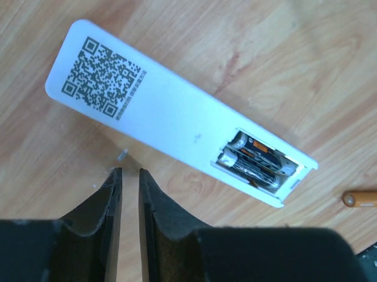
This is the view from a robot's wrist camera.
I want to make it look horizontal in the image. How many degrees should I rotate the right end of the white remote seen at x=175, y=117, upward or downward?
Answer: Turn it upward by 30°
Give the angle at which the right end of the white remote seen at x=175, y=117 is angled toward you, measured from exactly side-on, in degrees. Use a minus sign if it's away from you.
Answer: -32
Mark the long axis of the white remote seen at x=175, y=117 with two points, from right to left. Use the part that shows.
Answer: x=302, y=190 and x=58, y=51
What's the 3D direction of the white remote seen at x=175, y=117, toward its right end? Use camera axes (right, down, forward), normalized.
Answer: x=0.76, y=0.43, z=0.49
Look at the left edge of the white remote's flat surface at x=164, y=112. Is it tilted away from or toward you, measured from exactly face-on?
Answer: Toward me
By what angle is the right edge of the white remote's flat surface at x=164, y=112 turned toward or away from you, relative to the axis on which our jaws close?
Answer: Away from me by 6°
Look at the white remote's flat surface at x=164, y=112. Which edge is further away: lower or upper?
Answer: The lower edge
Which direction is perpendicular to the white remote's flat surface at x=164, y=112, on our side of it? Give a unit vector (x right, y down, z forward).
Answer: x=0.30, y=0.43, z=-0.85
